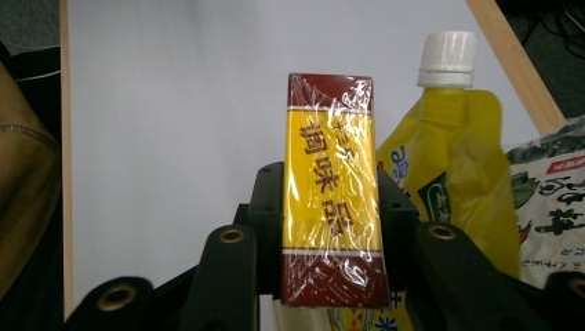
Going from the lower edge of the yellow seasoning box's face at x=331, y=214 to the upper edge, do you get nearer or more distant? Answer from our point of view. more distant
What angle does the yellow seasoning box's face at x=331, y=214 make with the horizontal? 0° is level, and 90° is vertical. 8 degrees
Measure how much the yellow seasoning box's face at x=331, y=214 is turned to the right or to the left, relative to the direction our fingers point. left by 2 degrees
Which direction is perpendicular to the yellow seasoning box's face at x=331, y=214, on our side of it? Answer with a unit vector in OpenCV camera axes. x=-0.01, y=-0.32, z=-0.95
